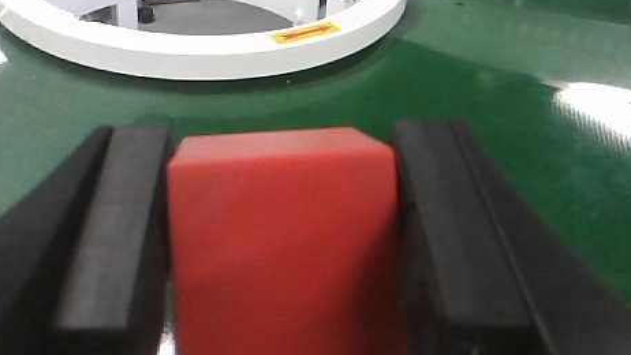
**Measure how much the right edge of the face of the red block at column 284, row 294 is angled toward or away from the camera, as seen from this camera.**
away by 7 deg

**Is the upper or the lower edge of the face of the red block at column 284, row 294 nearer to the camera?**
upper

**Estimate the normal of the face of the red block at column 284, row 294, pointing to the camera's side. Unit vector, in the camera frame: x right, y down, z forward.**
[0.15, 0.43, -0.89]

